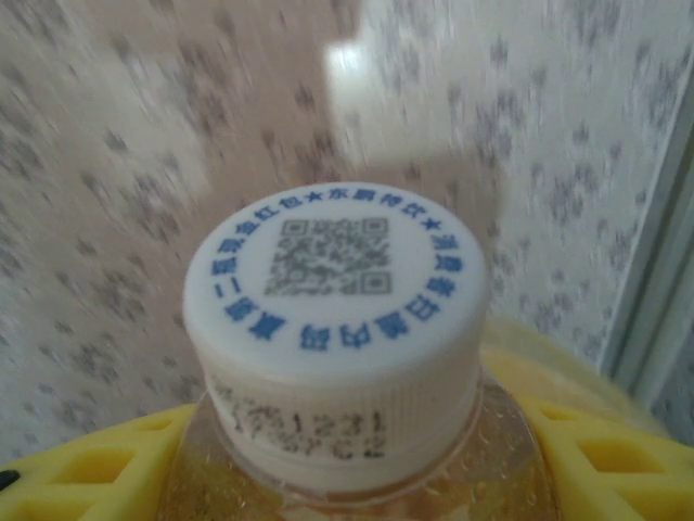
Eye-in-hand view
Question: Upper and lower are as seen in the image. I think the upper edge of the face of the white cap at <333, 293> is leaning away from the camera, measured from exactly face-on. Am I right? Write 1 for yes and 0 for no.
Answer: 1

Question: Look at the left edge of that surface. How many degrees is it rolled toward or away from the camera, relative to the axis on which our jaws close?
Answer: away from the camera by 1 deg

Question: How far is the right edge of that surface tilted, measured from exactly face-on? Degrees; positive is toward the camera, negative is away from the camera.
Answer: 5

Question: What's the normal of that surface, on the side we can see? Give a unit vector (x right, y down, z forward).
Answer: x=-0.04, y=-0.73, z=-0.68

